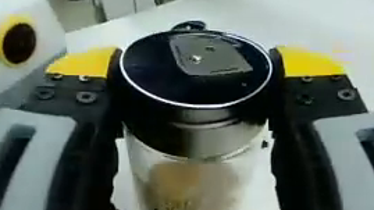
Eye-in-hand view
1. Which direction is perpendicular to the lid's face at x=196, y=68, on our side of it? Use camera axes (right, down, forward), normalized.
(0.03, -0.71, -0.71)
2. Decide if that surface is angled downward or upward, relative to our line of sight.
Up
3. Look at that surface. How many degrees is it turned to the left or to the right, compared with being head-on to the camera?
5 degrees right
